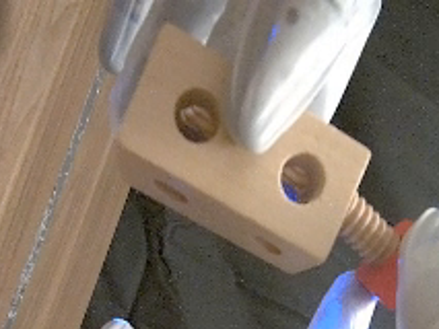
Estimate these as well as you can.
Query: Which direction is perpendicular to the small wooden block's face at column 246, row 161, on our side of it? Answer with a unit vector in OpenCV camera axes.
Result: [0.14, -0.36, -0.92]
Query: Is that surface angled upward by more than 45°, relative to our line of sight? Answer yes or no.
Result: no
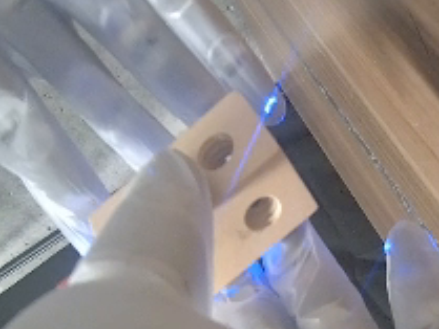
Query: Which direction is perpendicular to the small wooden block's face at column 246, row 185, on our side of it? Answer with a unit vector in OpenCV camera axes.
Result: [-0.11, -0.09, -0.99]
